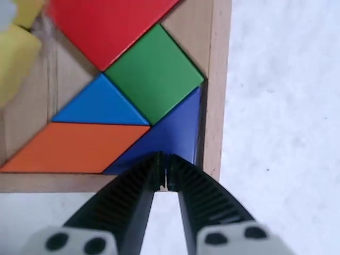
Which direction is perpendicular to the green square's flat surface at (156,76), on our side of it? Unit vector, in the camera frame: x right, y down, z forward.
[0.07, 0.20, -0.98]
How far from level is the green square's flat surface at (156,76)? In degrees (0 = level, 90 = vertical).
4 degrees
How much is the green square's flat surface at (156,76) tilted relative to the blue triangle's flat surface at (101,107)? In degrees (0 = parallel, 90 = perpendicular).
1 degree
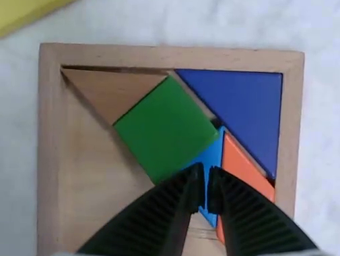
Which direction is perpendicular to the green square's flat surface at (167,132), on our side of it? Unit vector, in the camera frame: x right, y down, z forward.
[-0.27, 0.02, -0.96]
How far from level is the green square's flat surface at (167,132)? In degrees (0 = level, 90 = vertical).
5 degrees
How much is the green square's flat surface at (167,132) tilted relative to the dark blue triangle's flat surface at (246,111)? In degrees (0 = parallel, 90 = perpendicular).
5 degrees
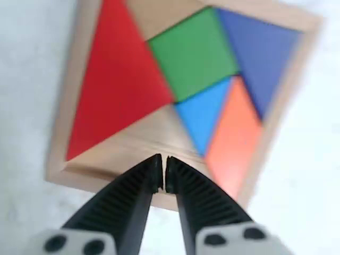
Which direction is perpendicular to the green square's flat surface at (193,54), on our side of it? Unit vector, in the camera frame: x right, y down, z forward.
[-0.04, 0.17, -0.98]
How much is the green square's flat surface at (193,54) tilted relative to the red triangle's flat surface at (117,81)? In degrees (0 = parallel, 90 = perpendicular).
4 degrees
